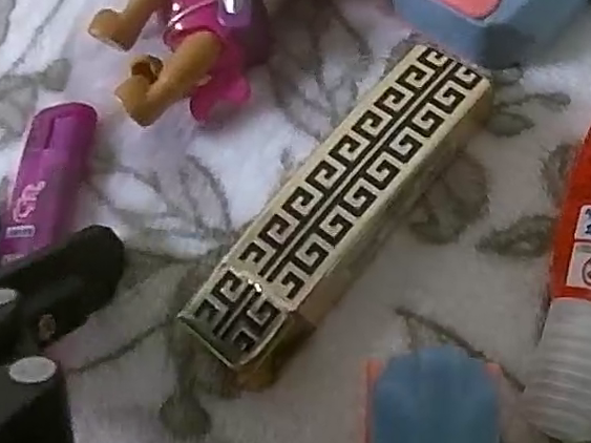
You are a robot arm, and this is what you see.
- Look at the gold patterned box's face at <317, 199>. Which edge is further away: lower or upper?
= upper
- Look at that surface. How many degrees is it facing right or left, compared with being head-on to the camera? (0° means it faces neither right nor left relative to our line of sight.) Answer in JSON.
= {"direction": "left", "degrees": 13}
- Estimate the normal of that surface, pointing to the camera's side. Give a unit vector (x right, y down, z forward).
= x=-0.24, y=-0.37, z=-0.90
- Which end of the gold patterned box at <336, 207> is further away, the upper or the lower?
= upper
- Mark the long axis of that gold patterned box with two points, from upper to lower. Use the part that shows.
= <469, 57> and <210, 363>
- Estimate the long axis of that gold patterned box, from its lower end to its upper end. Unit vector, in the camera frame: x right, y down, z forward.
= x=0.64, y=-0.76, z=0.14
